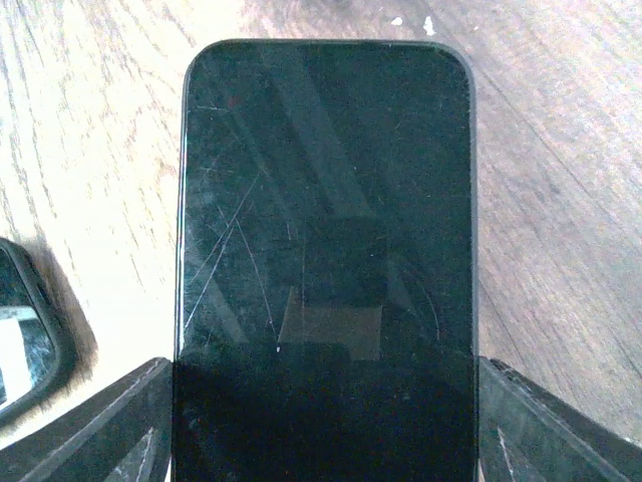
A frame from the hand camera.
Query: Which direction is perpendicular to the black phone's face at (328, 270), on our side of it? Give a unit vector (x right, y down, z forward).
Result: x=0.00, y=-0.09, z=-1.00
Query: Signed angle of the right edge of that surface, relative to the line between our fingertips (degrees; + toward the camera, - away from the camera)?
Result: -1
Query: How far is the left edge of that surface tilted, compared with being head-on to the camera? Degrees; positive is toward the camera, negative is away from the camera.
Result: 1
